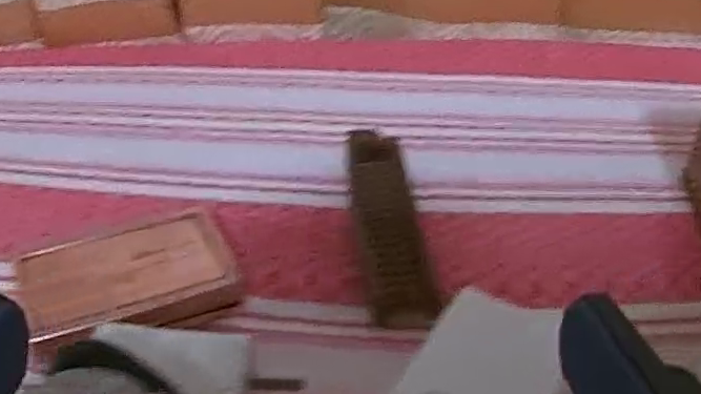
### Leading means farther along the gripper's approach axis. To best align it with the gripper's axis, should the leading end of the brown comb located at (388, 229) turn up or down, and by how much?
Turn it down by 19 deg

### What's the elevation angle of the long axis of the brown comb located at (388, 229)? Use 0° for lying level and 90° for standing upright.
3 deg

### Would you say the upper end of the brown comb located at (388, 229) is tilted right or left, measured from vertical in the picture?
Left

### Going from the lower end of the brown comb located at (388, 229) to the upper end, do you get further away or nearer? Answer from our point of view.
Further away

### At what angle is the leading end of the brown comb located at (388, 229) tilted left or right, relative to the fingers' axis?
Left by 2 deg

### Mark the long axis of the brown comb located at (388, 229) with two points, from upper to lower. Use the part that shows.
(365, 127) and (411, 330)

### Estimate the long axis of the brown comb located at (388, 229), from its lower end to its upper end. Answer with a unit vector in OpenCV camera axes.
[-0.12, -0.66, 0.74]

